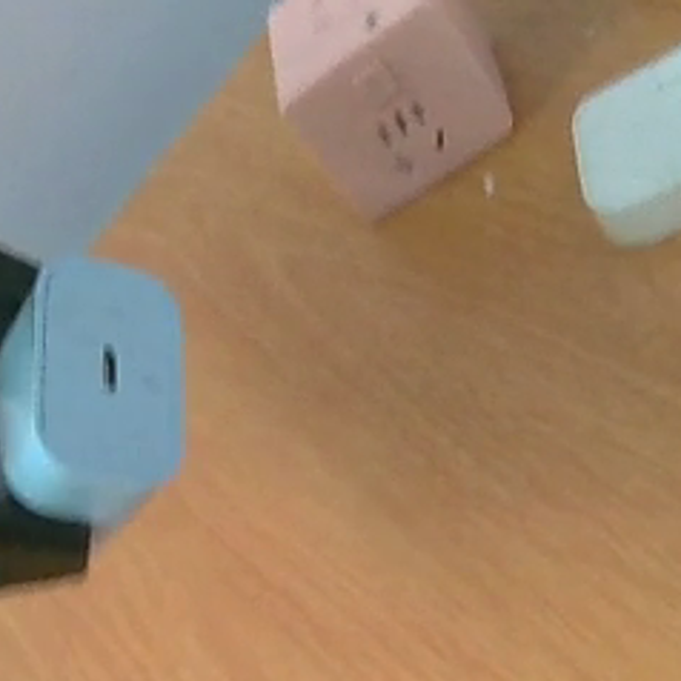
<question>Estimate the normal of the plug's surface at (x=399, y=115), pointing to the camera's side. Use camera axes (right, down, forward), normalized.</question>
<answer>x=0.12, y=0.68, z=-0.73</answer>
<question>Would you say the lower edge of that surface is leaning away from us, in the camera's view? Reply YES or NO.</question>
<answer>YES</answer>
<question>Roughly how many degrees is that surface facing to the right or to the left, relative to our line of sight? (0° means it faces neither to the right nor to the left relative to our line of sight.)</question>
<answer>11° right</answer>
